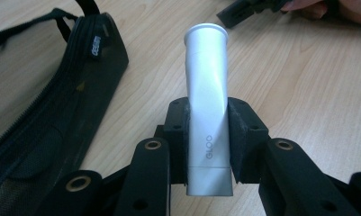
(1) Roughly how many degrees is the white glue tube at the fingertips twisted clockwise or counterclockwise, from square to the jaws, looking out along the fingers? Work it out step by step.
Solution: Ends: upper 202,23; lower 210,196
Axis, lower to upper (right, down, forward): x=0.00, y=-0.94, z=0.34
Fingers: x=0.04, y=-0.30, z=0.95
Result: CCW by 1 degree
